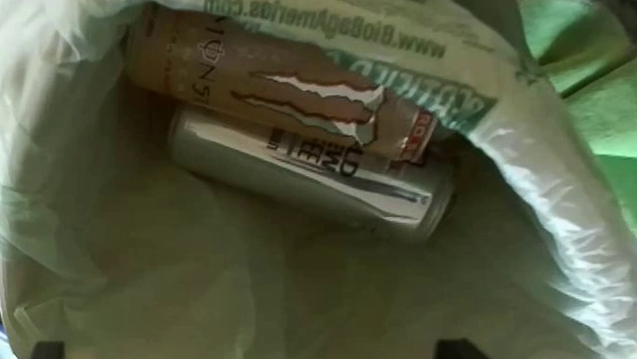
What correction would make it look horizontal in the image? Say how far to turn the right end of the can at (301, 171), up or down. turn it 17° up
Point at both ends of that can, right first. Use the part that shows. (444, 215) and (169, 131)
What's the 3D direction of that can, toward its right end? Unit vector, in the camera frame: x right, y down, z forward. x=0.95, y=0.32, z=0.01
